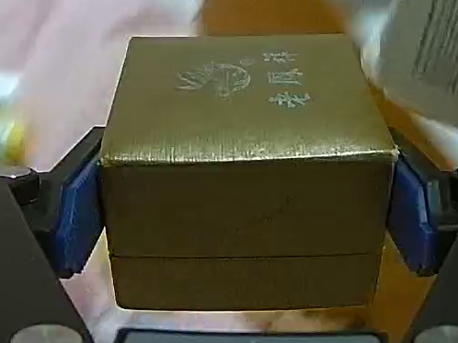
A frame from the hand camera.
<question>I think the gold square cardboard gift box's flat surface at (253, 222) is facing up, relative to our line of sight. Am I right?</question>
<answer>no</answer>
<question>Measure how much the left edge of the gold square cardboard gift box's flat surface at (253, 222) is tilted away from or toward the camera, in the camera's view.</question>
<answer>2 degrees toward</answer>
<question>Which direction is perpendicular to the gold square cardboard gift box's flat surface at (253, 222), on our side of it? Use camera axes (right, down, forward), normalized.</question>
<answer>x=-0.01, y=0.50, z=-0.87</answer>
